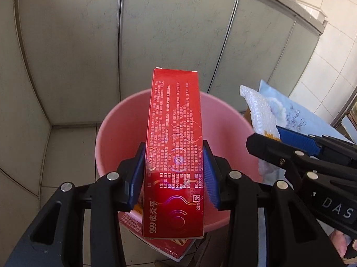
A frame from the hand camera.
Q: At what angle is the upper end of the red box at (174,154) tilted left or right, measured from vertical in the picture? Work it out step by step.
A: Ends: upper (174,68); lower (175,239)
Result: Left by 1°
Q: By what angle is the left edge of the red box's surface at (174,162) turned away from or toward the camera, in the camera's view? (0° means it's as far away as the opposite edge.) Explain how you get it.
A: Normal (right, down, forward): [0.12, -0.32, -0.94]
Result: Toward the camera by 6°
